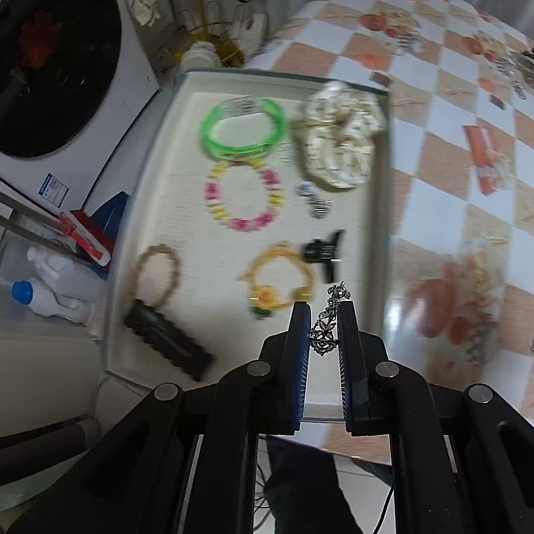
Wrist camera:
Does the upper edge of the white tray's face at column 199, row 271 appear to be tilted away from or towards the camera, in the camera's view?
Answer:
Away from the camera.
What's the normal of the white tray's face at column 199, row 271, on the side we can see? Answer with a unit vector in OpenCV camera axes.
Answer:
x=-0.06, y=-0.19, z=-0.98
